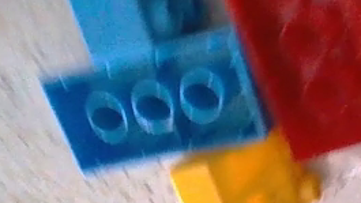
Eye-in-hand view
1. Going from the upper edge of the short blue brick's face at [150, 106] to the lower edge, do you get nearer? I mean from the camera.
Nope
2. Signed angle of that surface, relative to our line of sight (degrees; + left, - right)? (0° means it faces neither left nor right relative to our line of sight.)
27
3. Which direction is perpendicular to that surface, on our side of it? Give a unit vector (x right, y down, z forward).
x=-0.40, y=0.28, z=-0.87
